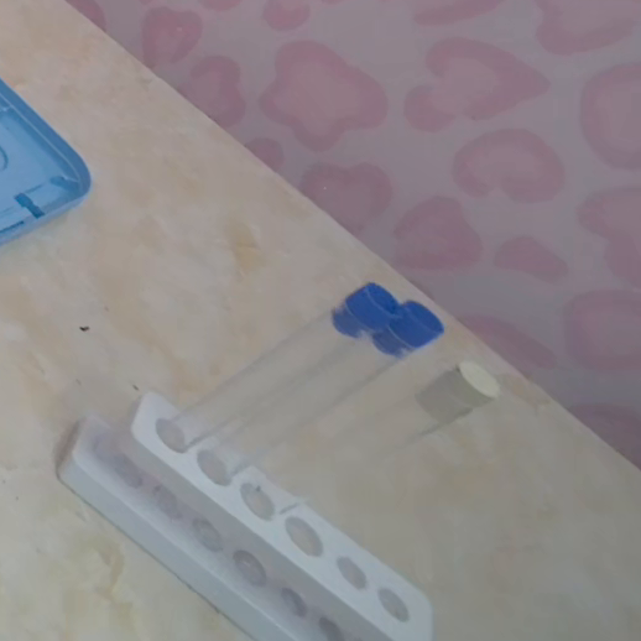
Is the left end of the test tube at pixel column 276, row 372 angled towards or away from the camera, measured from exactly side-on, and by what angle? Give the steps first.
Ends: left column 171, row 443; right column 391, row 294
Axis, right to left (right, down, forward): x=-0.66, y=0.55, z=0.51
Result: 35° away
